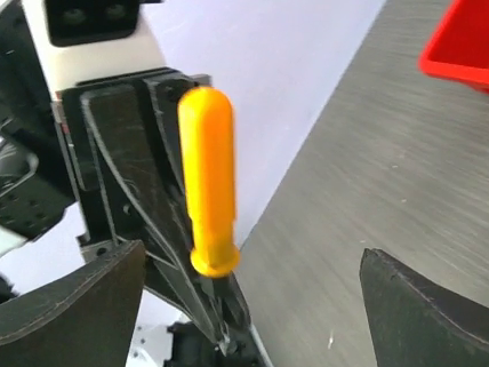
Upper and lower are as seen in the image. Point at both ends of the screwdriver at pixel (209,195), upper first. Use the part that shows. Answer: (199,87) and (219,303)
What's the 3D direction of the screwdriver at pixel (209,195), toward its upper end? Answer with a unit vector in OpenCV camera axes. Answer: x=-0.04, y=-0.86, z=-0.51
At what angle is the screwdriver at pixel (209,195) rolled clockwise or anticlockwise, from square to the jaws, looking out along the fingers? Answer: 2° anticlockwise
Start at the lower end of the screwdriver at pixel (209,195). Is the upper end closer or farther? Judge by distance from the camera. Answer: closer
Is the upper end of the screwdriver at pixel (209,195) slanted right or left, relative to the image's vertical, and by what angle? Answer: 5° left
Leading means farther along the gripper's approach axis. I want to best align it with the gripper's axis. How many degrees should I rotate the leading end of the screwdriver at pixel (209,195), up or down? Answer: turn it 72° down
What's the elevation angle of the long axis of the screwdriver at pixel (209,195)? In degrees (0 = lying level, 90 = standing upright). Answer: 34°
